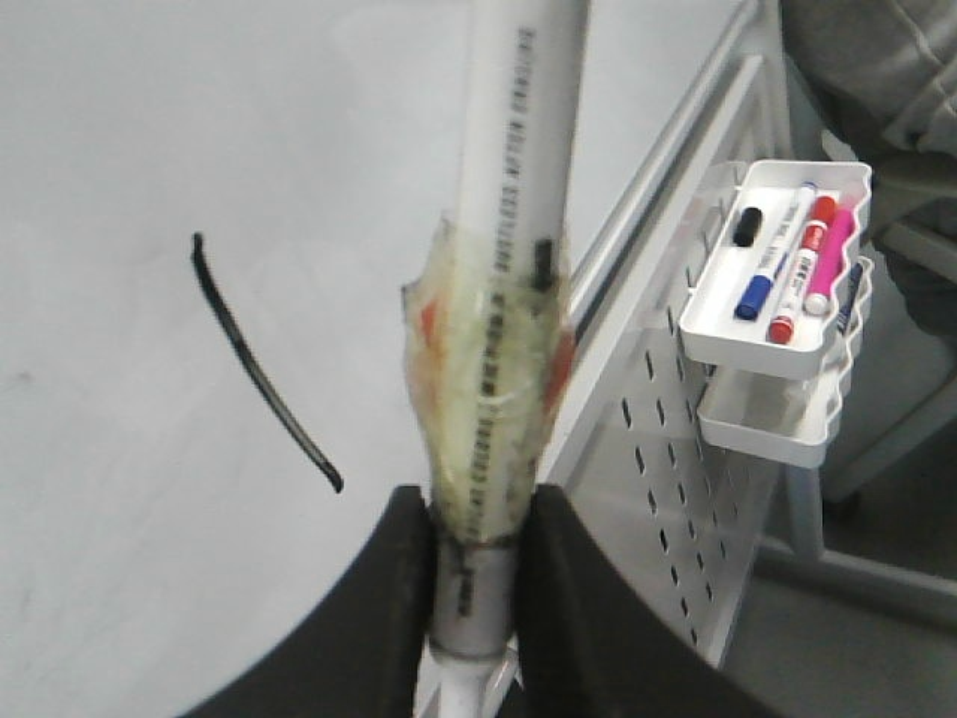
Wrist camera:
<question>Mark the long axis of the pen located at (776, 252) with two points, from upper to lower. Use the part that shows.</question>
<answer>(811, 182) and (743, 319)</answer>
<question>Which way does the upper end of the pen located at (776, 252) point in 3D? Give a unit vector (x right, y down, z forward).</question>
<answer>x=0.52, y=-0.70, z=0.49</answer>
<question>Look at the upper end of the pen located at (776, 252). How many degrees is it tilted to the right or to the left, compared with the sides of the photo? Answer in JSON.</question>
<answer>{"direction": "right", "degrees": 27}</answer>
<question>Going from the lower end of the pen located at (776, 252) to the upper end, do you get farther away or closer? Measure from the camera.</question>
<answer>farther away</answer>
